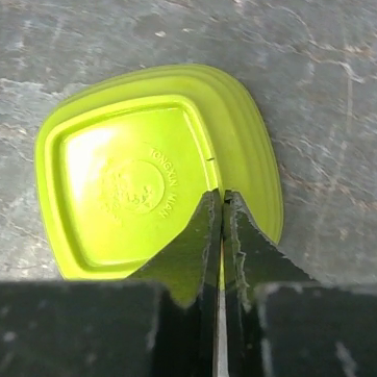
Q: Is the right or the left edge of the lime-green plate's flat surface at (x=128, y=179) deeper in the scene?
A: Left.
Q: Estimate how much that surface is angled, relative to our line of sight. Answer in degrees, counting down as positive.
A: 0
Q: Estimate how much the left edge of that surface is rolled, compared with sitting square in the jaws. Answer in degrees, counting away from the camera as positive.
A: 5
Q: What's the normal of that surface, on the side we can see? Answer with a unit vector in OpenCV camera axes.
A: (-0.18, 0.03, -0.98)
